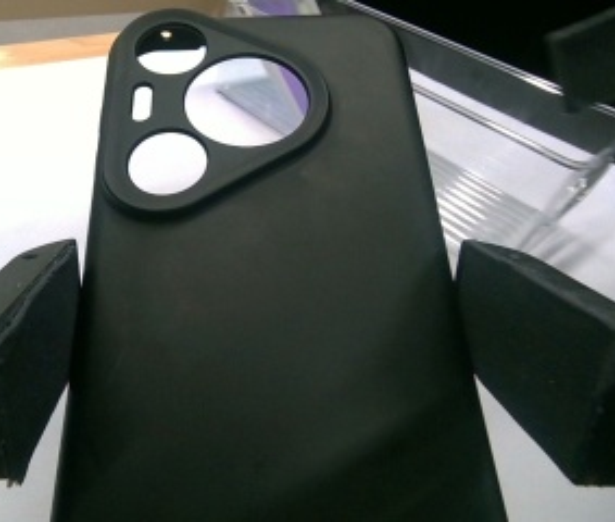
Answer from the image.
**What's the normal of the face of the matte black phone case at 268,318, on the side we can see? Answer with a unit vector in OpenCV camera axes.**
(0.15, -0.42, -0.89)

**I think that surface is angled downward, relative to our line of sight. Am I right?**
No.

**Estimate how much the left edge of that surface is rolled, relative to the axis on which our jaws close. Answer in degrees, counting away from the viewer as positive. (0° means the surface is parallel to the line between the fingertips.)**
1

